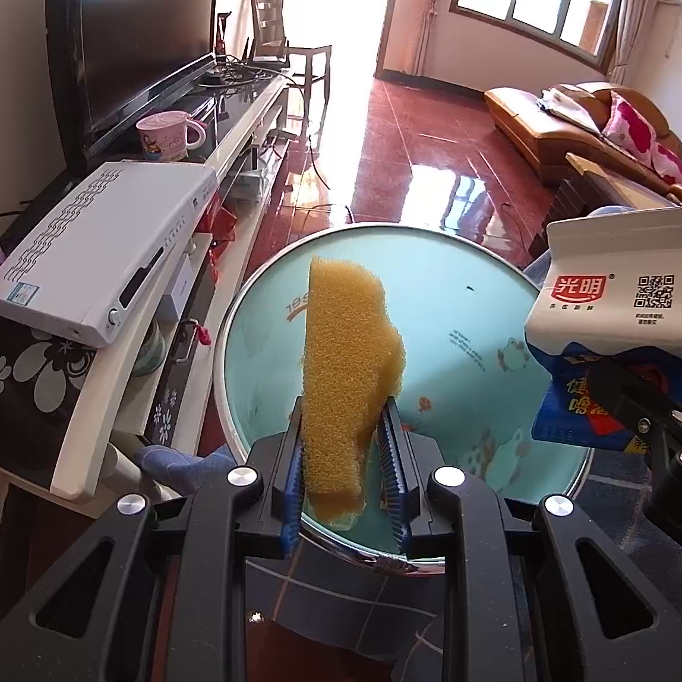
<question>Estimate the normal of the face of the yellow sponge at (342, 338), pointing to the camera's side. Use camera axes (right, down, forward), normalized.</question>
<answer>(0.05, -0.49, -0.87)</answer>
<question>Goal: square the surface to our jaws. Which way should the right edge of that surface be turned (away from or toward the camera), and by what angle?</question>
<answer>Turn it 3° toward the camera</answer>
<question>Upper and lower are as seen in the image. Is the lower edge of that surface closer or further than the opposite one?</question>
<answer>Closer</answer>
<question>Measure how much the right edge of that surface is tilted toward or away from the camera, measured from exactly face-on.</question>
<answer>4° away</answer>
